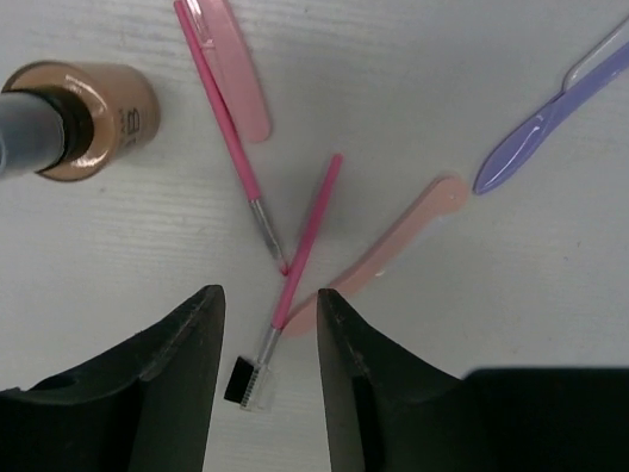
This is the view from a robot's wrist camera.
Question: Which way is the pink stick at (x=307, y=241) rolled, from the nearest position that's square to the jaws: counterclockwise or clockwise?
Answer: clockwise

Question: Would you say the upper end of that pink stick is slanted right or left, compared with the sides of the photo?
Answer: right

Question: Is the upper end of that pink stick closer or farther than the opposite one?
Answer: closer

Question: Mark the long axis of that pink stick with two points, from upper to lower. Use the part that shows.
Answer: (x=339, y=154) and (x=275, y=328)

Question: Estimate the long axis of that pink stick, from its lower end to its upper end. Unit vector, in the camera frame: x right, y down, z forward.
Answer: (0.33, -0.90, -0.28)

